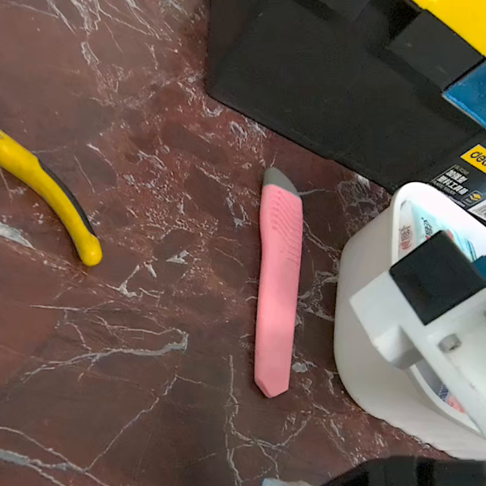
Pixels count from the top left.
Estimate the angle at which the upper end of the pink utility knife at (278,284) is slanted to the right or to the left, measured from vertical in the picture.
To the right by 3 degrees.
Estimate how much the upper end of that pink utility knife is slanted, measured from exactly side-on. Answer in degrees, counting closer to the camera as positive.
-27
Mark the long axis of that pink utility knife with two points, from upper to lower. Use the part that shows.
(284,167) and (271,397)
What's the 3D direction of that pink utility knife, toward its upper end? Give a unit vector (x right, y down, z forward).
[0.07, -0.86, 0.50]
